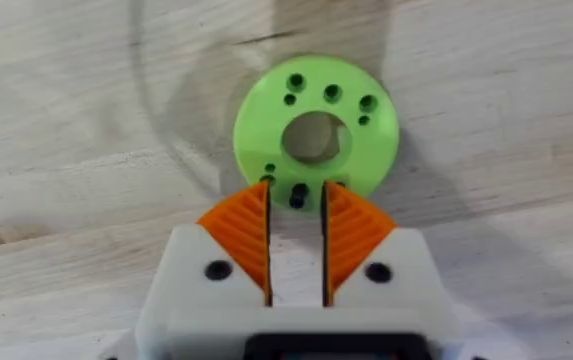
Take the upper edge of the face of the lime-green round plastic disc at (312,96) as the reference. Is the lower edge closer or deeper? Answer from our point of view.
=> deeper
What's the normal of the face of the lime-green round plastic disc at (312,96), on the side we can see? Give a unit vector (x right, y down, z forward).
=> [-0.03, 0.43, -0.90]
